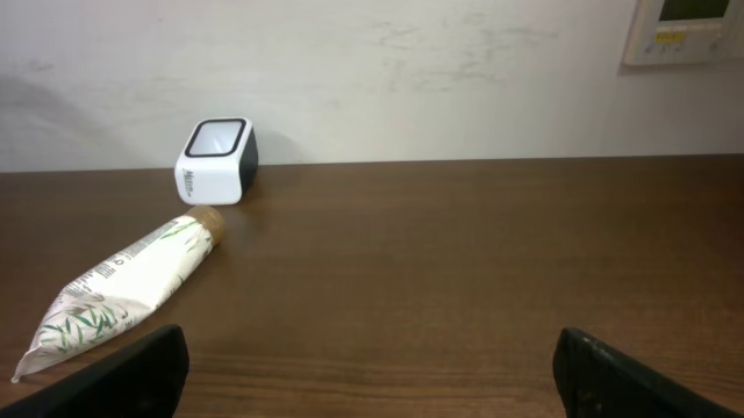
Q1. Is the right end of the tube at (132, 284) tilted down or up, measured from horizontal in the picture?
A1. up

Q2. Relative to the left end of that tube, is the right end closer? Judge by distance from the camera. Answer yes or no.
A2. no

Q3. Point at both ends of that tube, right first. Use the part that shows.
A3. (220, 215) and (9, 379)

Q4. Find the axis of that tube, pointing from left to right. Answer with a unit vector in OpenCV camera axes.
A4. (0.34, -0.50, 0.80)

